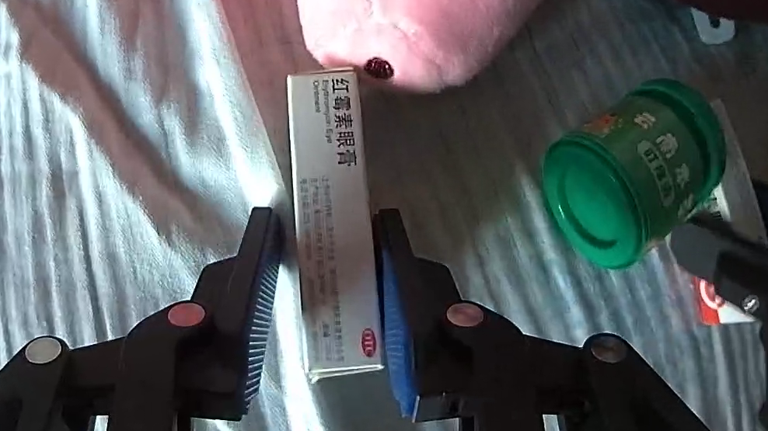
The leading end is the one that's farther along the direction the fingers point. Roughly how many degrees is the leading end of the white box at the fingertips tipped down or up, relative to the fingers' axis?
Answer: 52° up
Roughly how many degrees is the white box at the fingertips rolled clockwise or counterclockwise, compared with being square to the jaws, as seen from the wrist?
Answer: 6° counterclockwise
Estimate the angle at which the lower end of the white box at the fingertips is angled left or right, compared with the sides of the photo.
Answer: 5° right
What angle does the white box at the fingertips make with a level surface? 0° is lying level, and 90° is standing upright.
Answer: 0°
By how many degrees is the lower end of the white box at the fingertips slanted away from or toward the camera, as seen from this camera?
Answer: 9° toward the camera
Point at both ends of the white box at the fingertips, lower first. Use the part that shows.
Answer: x=347, y=378 and x=320, y=71
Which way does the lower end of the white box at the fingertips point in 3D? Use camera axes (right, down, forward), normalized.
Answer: x=0.11, y=0.98, z=-0.14
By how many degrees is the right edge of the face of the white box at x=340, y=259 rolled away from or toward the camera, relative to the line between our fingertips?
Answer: 4° toward the camera
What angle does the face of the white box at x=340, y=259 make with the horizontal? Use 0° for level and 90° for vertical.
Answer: 4°
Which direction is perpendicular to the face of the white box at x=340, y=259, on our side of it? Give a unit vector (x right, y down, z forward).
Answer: x=0.06, y=-0.18, z=-0.98
